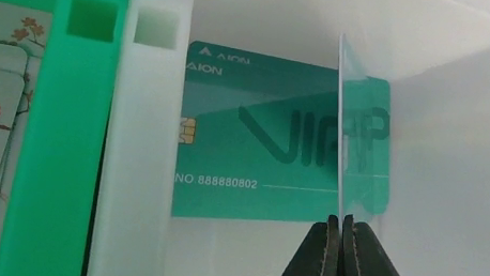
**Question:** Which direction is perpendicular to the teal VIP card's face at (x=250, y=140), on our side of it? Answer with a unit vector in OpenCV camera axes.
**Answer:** x=0.31, y=-0.09, z=-0.94

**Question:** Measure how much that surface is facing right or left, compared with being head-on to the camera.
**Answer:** 19 degrees right.

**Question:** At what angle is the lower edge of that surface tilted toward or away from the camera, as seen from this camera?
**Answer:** 5 degrees toward the camera.

